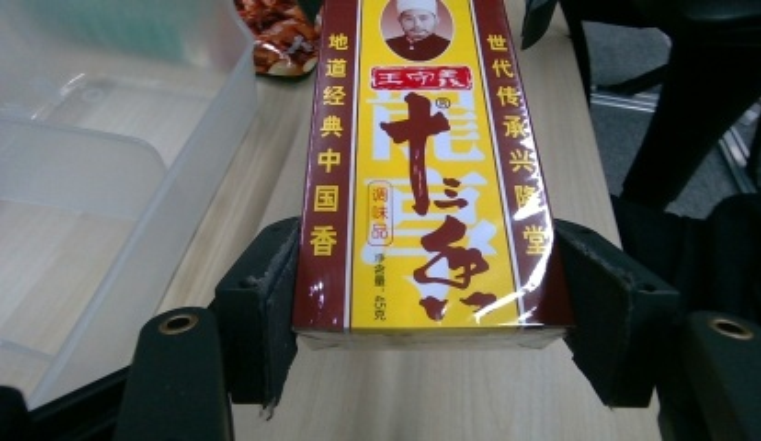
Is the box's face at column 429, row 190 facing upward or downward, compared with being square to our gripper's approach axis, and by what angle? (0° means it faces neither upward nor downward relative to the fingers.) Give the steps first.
Normal (right, down, forward): x=-0.01, y=-0.38, z=-0.93
Fingers: x=0.02, y=-0.30, z=0.95
Result: Up by 40 degrees.
